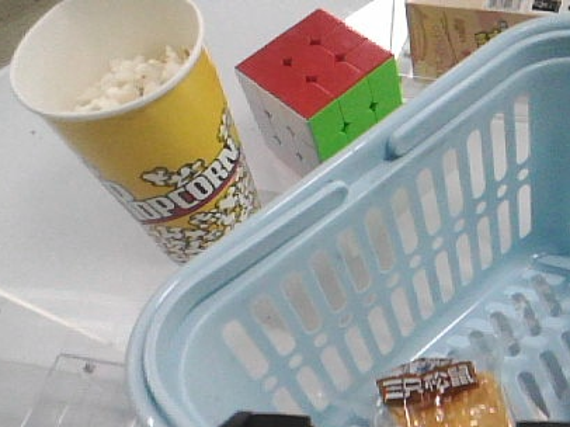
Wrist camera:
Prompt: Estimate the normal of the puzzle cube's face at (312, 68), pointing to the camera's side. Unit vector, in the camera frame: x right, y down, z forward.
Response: x=-0.26, y=-0.61, z=-0.75

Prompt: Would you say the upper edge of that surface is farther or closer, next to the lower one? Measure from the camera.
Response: Farther

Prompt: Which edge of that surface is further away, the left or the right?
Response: Left

